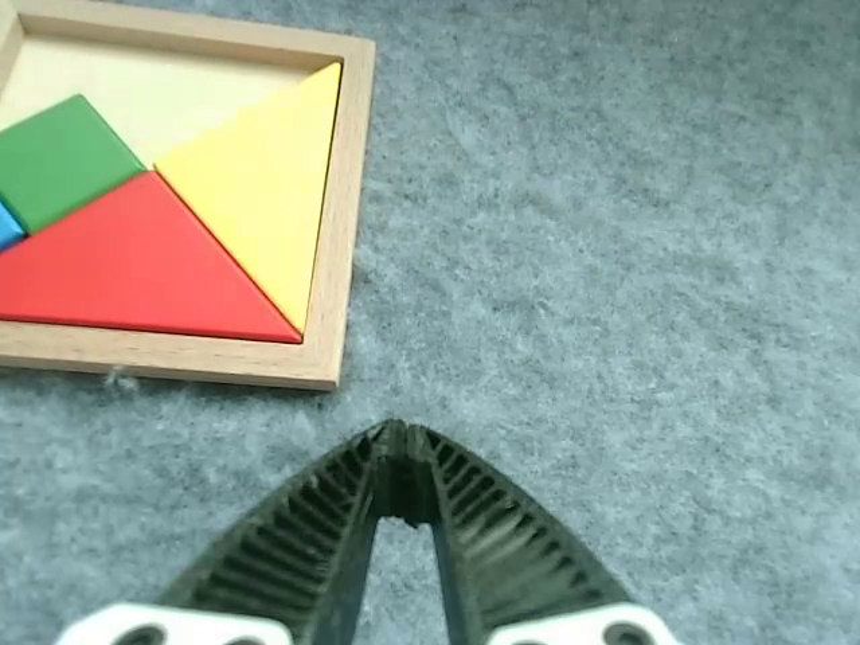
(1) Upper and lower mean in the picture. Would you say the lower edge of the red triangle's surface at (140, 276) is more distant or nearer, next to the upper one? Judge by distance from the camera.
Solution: nearer
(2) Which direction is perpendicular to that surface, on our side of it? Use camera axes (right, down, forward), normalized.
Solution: x=0.13, y=-0.38, z=-0.92
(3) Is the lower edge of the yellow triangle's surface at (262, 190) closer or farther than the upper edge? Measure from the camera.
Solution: closer
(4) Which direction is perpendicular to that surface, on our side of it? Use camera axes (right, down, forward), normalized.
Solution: x=0.13, y=-0.39, z=-0.91
